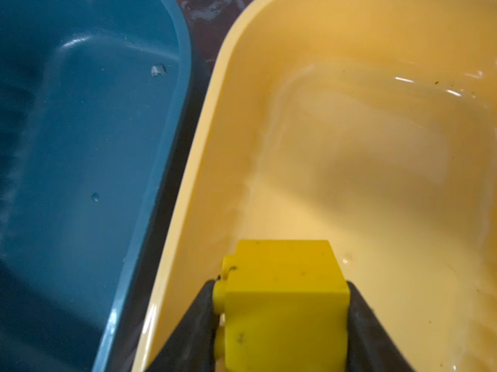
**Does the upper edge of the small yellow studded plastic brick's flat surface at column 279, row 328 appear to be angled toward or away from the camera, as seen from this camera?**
Toward.

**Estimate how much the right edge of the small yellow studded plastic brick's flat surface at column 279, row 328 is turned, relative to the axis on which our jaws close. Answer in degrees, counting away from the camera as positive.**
-1

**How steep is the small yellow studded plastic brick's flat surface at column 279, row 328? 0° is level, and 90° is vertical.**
13 degrees.

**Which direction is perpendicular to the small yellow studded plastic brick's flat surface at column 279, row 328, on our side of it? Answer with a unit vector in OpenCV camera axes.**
[-0.11, 0.19, -0.98]

